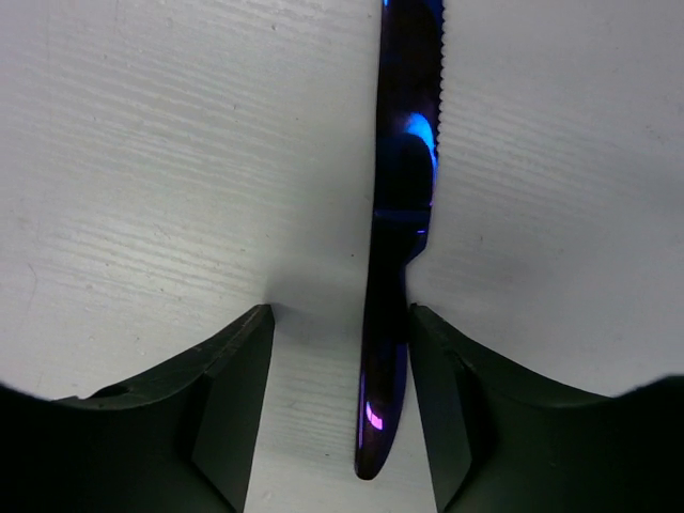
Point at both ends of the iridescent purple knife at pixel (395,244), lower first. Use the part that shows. (370,480) and (419,0)
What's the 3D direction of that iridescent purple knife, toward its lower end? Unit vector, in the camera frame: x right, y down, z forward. x=-0.05, y=0.94, z=0.35
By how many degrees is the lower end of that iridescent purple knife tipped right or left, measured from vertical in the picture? left by 6°
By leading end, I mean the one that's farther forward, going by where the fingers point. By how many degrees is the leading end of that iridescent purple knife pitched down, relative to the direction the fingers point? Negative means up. -61
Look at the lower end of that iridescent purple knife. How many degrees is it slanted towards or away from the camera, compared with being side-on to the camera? away from the camera by 24°
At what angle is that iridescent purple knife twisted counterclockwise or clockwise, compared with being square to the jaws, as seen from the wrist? clockwise by 4°
